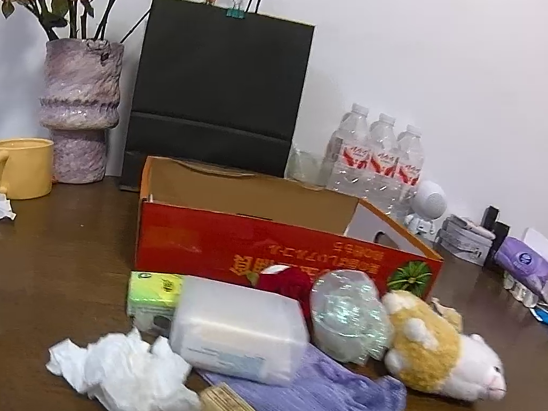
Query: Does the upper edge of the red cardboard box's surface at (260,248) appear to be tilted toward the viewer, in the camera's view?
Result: yes
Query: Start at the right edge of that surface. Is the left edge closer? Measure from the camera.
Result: yes
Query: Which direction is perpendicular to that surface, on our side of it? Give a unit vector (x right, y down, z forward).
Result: x=0.24, y=0.36, z=-0.90
